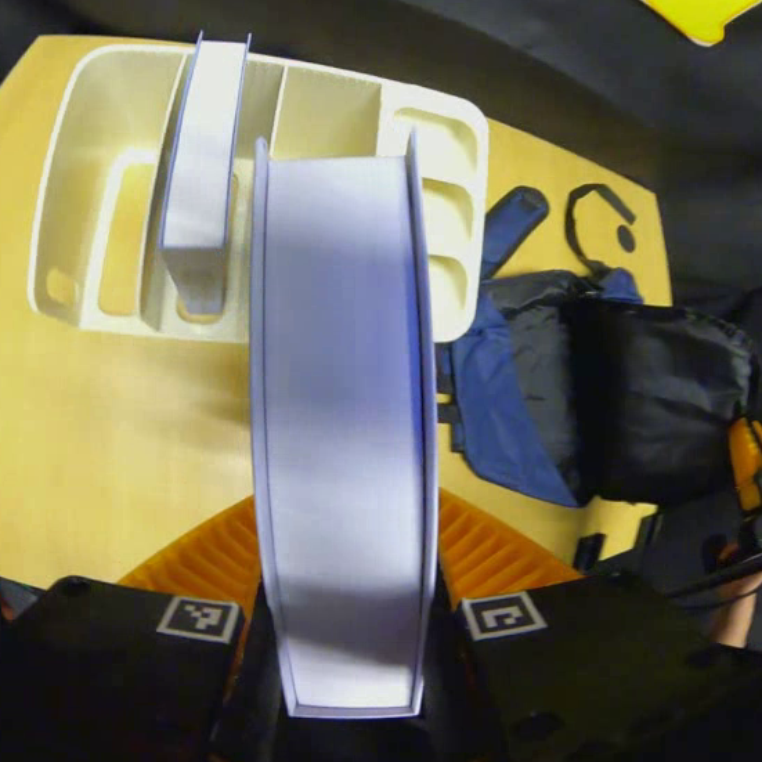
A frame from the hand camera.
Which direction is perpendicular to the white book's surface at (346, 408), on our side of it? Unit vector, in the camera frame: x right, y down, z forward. x=0.14, y=0.00, z=-0.99
